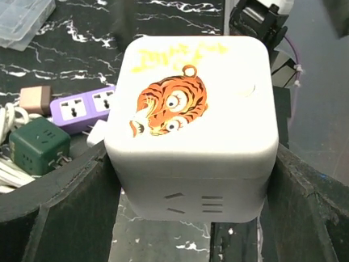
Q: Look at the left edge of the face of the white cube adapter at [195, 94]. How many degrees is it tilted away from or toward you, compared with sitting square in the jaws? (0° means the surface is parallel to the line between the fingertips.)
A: away from me by 3°
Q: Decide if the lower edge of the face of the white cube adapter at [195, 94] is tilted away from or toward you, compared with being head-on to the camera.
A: toward me
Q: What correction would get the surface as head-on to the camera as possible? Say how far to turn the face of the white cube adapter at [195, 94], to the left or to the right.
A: turn it to the right by 5°
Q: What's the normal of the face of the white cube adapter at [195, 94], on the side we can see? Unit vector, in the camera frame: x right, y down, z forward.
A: (-0.11, -0.58, -0.80)
